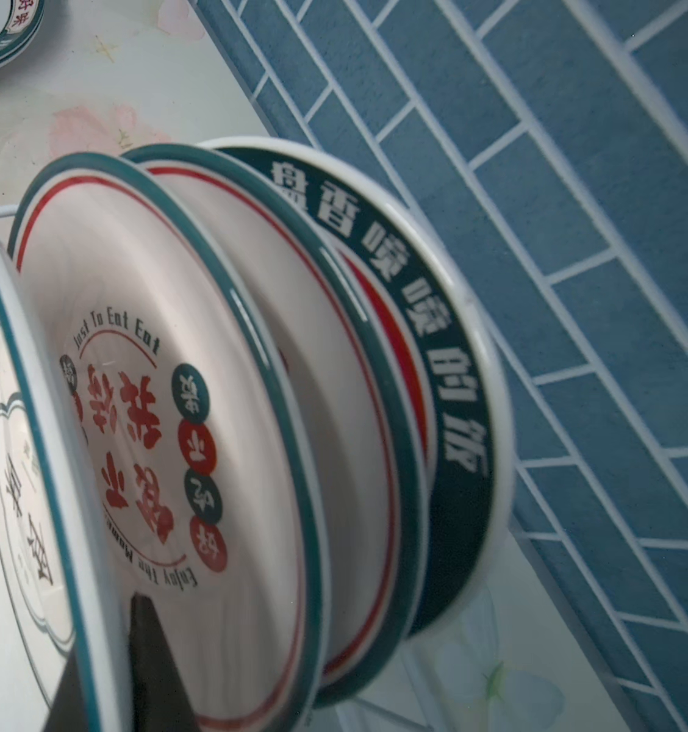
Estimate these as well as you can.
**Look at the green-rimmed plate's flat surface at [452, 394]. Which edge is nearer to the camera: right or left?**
Right.

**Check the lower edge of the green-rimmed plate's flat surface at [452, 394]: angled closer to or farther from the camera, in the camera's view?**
Farther.

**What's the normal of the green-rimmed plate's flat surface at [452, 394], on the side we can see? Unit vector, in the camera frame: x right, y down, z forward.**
[-0.35, 0.14, -0.93]

